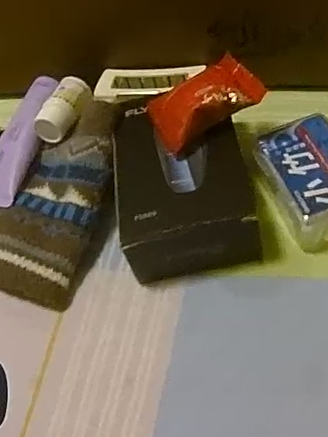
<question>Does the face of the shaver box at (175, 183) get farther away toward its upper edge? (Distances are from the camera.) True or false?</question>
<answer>True</answer>
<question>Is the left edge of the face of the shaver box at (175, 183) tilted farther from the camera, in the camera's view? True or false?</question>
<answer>True</answer>
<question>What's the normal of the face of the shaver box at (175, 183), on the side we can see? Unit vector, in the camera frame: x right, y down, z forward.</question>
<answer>[-0.21, -0.60, -0.77]</answer>
